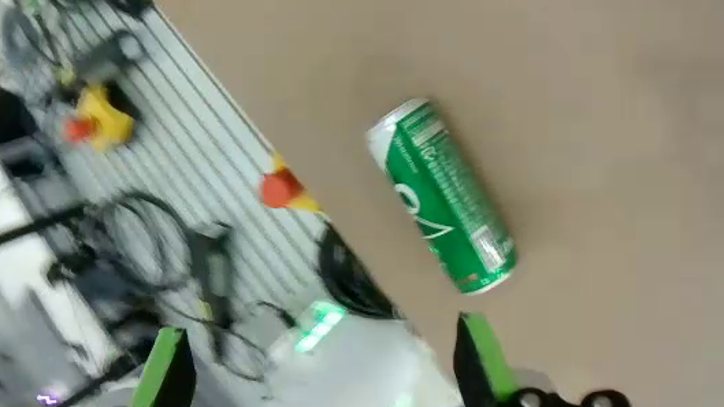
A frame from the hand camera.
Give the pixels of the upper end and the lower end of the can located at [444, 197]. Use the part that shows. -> [391, 111] and [495, 285]
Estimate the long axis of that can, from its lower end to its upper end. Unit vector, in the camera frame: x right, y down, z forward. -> x=-0.53, y=-0.84, z=-0.10
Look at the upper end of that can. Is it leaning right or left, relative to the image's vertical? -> Left
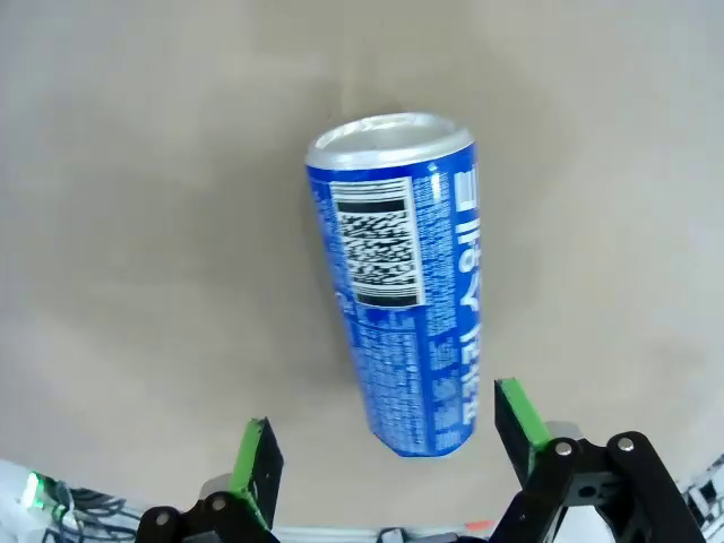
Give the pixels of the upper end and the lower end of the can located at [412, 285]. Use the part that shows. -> [392, 114] and [427, 456]
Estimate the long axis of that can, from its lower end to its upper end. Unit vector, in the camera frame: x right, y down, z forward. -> x=-0.15, y=-0.86, z=-0.48
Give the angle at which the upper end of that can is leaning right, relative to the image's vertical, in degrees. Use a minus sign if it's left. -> -6
